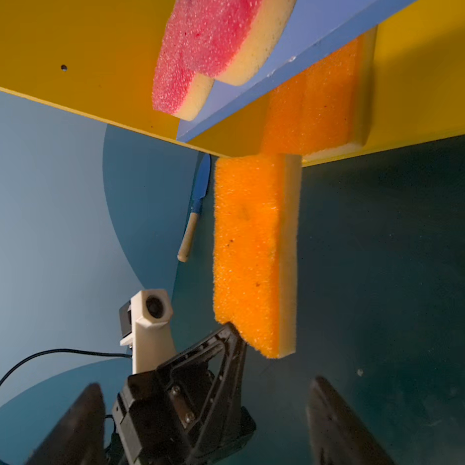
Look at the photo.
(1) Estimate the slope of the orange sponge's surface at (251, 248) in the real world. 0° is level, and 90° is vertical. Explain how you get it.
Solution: Normal (right, down, forward): x=-0.86, y=0.03, z=-0.50
Up: x=-0.87, y=-0.17, z=-0.45
Result: 12 degrees.
